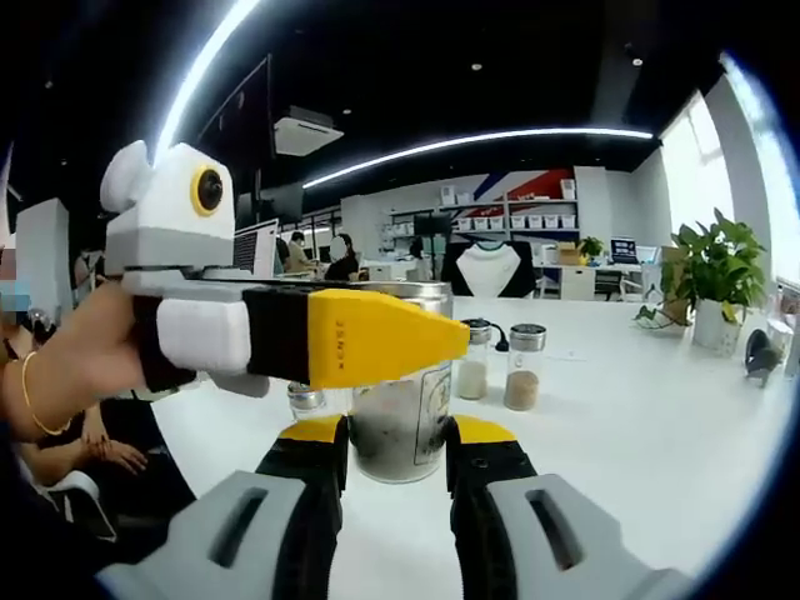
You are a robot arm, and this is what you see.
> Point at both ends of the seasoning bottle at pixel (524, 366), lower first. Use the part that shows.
(519, 409) and (527, 324)
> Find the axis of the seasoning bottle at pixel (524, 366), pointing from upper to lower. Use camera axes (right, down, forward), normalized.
(0.09, 0.98, 0.19)
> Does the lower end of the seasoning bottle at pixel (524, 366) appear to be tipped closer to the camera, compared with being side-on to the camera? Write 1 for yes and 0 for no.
0
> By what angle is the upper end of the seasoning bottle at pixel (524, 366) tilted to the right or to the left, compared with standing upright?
2° left
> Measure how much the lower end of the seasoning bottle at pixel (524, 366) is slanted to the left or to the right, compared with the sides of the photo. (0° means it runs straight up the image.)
6° left
